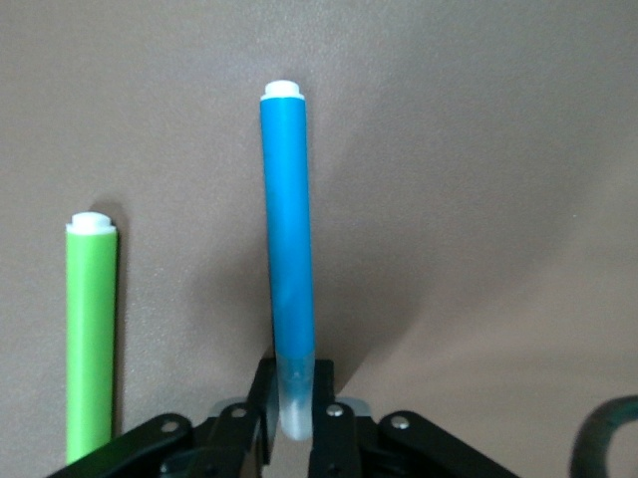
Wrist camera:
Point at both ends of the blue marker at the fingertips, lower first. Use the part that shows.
(300, 440) and (283, 80)
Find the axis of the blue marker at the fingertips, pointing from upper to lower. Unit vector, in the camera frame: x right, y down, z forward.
(0.03, 0.98, 0.20)
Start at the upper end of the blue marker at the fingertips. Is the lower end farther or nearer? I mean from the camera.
farther
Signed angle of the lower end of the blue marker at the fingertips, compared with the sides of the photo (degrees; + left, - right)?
-3
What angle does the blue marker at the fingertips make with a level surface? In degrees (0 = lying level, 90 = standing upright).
2 degrees
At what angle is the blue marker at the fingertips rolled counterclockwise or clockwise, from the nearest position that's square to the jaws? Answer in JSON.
{"direction": "counterclockwise", "degrees": 1}
